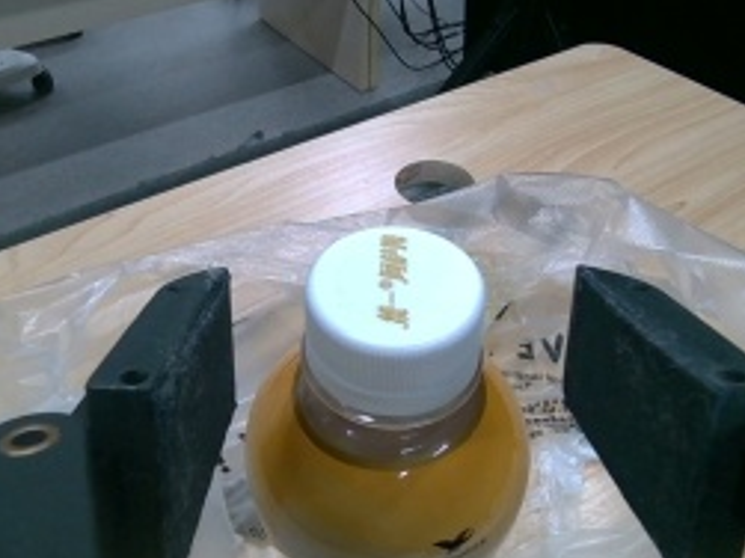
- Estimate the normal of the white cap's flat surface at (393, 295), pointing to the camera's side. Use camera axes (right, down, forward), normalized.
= x=0.06, y=-0.69, z=-0.72
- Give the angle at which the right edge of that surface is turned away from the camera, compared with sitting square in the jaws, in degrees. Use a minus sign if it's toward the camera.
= 1
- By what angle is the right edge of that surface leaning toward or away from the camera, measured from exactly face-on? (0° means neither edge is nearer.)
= Away by 6°.
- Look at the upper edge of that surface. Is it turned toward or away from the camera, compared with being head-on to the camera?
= Away.
